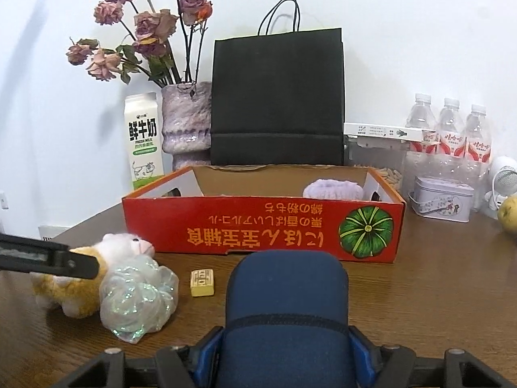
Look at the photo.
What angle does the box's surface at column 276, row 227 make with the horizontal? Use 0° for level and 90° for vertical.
88 degrees
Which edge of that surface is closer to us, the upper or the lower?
the upper edge
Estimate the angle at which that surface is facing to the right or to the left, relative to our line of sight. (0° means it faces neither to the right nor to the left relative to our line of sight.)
to the left by 8 degrees
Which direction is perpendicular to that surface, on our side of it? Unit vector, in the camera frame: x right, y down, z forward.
(-0.19, 0.29, -0.94)
